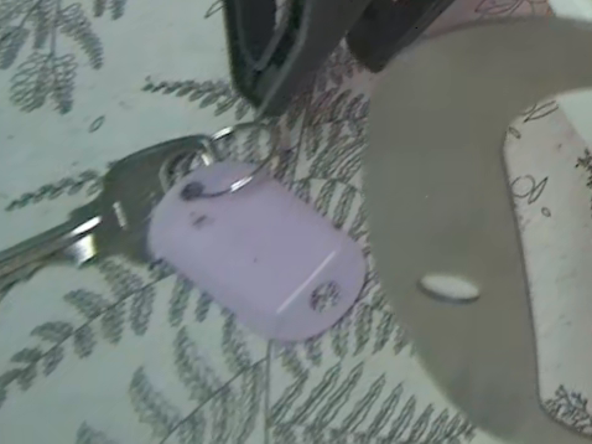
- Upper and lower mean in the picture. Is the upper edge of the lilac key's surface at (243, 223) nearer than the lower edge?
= No
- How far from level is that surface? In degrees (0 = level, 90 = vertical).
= 3°
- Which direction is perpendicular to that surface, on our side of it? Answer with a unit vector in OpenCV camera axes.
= x=0.12, y=-0.35, z=-0.93
